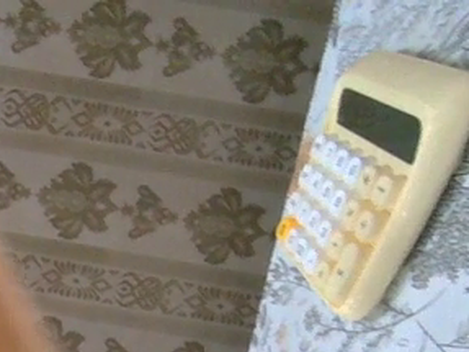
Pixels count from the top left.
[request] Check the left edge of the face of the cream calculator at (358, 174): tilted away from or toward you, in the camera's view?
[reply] away
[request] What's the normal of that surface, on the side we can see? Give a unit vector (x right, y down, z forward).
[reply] x=-0.91, y=-0.22, z=-0.34
